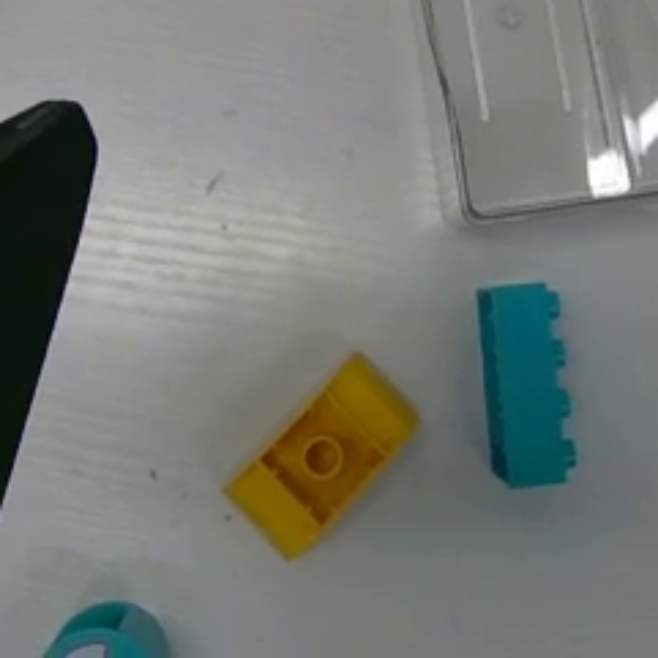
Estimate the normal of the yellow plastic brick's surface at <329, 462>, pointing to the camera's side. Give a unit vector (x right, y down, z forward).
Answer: [-0.03, 0.02, -1.00]
